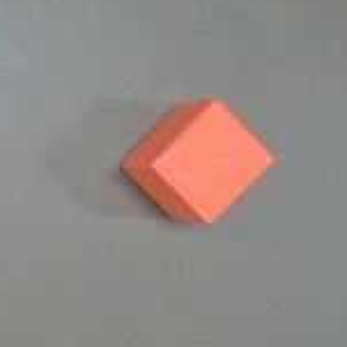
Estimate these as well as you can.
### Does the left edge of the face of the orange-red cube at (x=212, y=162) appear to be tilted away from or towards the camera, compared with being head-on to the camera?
towards

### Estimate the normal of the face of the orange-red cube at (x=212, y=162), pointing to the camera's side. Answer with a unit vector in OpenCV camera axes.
x=0.34, y=0.02, z=-0.94

